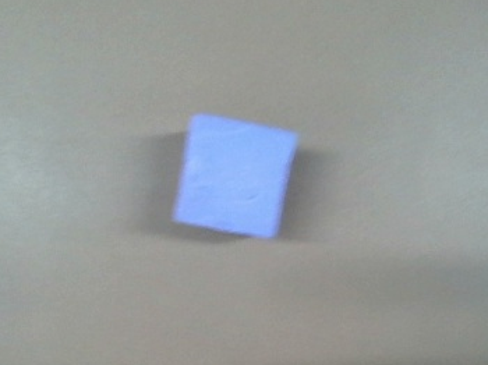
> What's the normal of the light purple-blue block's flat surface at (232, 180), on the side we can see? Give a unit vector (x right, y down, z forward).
x=0.05, y=-0.06, z=-1.00
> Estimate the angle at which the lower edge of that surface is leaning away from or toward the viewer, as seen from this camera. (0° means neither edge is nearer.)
4 degrees toward the viewer
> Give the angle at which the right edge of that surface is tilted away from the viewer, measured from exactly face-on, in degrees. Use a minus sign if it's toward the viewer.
2
